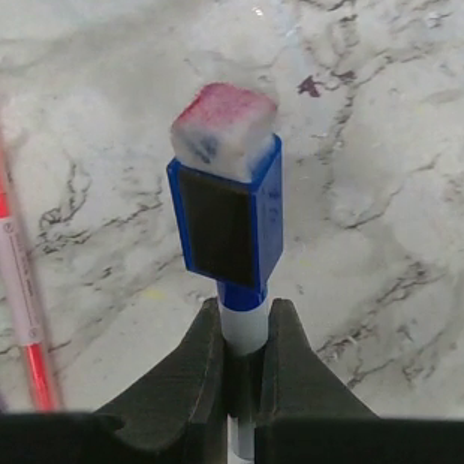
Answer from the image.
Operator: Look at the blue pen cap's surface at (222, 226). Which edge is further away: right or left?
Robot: Left
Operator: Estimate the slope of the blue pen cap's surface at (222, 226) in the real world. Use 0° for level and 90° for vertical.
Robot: 49°
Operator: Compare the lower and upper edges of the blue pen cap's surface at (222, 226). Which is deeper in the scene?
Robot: Lower
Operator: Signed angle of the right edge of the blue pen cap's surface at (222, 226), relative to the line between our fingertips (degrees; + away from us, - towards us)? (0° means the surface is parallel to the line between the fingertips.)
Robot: -15
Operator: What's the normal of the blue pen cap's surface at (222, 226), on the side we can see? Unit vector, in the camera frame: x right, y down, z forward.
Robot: (-0.31, 0.72, -0.63)
